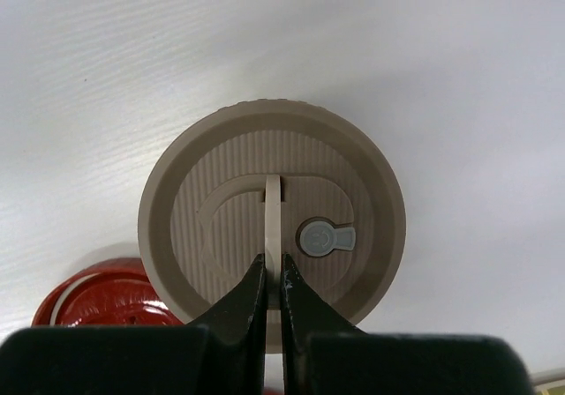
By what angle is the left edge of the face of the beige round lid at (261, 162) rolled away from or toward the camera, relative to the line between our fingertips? 4 degrees away.
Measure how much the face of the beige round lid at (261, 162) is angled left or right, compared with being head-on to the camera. 7 degrees left.
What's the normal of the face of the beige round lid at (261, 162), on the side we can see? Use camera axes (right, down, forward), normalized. x=-0.06, y=0.13, z=-0.99
